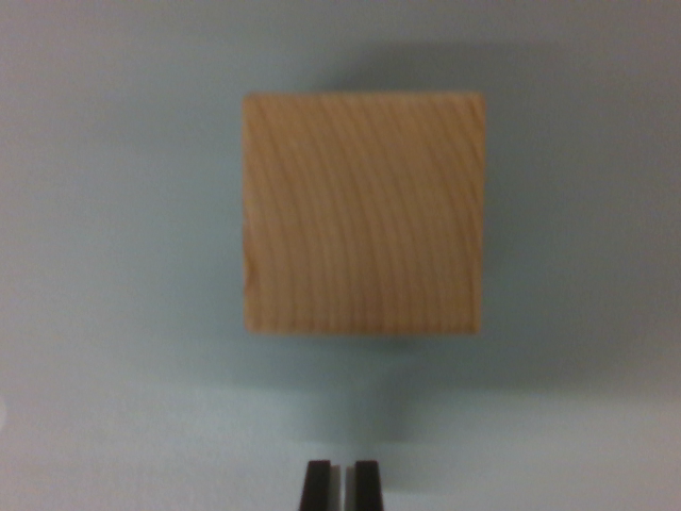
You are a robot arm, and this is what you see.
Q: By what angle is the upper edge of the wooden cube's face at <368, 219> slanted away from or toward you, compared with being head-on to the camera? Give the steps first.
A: Normal (right, down, forward): x=-0.03, y=0.08, z=-1.00
Result: Toward me by 2°.
